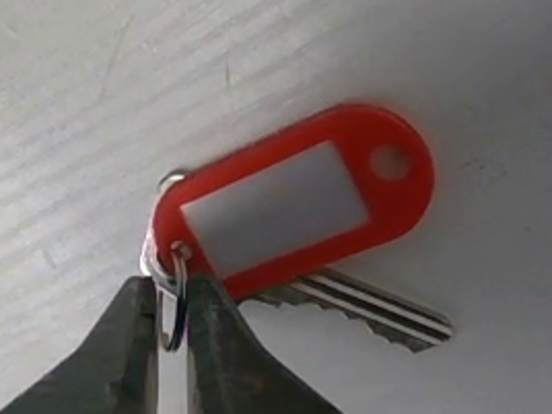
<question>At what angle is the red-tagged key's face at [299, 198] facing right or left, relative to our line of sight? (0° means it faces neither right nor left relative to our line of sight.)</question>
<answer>Left by 16°.</answer>
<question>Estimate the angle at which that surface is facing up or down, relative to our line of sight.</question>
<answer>Down by 22°.</answer>
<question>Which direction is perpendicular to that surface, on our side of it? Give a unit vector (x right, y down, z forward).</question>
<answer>x=-0.29, y=0.36, z=-0.89</answer>
